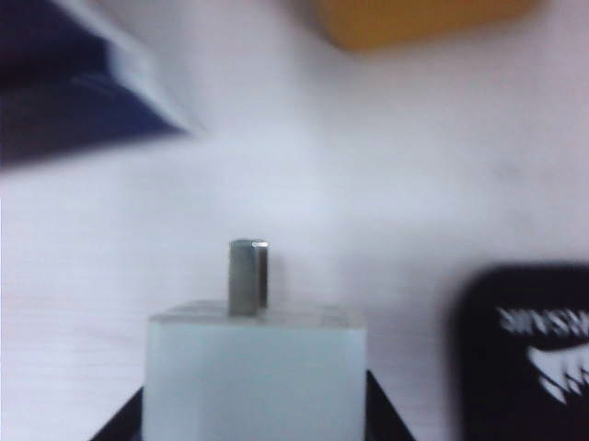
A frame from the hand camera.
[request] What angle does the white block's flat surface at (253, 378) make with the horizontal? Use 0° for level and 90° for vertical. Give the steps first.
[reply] Normal (right, down, forward): (-0.04, -0.08, -1.00)
Up: (-0.25, 0.00, -0.97)
Result: 13 degrees.
